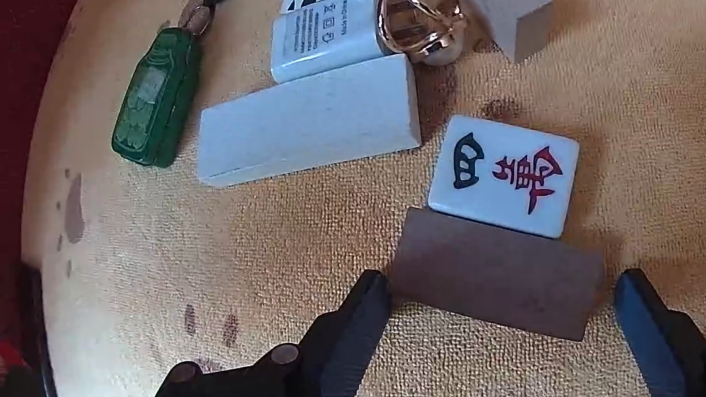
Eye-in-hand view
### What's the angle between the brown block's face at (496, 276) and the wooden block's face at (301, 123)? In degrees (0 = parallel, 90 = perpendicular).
2°.

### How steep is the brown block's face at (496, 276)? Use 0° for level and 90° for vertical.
3°.

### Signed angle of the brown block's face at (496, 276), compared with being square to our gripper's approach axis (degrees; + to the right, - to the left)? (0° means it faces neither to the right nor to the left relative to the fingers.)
-1

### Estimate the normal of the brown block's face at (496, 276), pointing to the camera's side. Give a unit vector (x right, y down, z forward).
(-0.40, -0.10, -0.91)

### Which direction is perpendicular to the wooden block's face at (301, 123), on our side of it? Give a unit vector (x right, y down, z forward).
(-0.38, -0.13, -0.91)

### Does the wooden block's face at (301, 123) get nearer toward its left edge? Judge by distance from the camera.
No.

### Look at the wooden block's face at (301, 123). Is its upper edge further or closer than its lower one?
Further.

